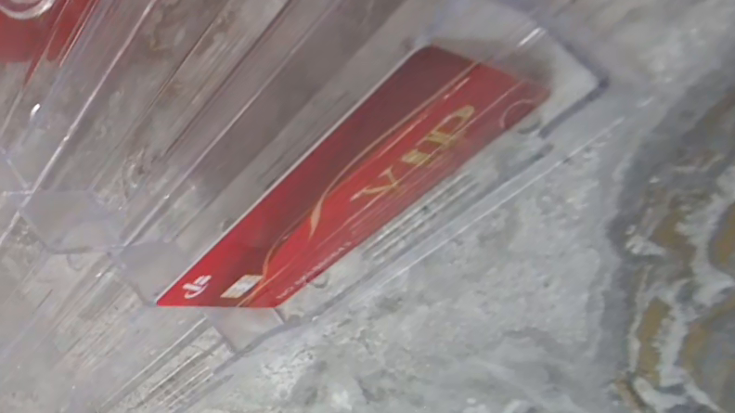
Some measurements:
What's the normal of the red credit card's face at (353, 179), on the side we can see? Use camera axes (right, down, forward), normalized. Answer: (0.48, 0.78, -0.40)
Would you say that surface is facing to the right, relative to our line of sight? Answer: yep
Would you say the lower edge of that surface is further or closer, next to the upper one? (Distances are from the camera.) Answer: further
